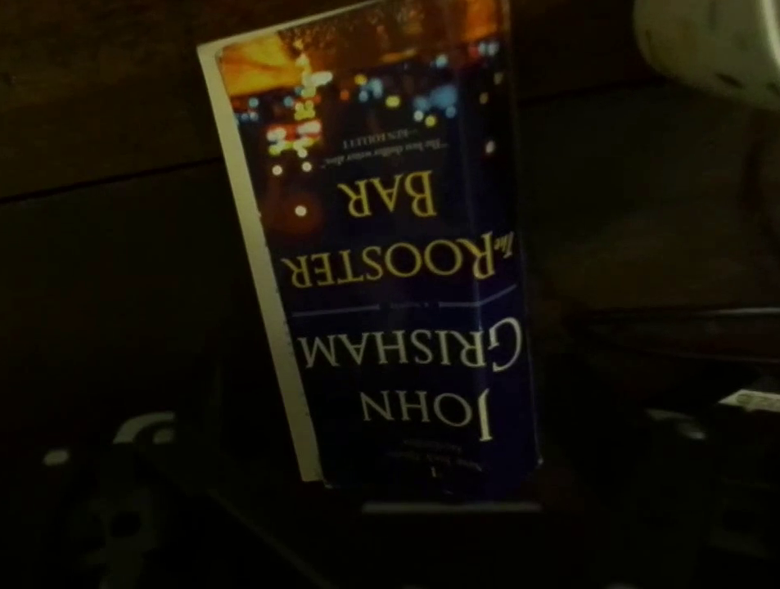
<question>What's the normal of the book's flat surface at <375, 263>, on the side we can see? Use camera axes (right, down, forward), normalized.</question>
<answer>(-0.19, 0.39, -0.90)</answer>
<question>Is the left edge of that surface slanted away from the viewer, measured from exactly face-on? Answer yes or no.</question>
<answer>Yes</answer>
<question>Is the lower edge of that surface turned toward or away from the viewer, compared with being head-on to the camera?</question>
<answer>Away</answer>
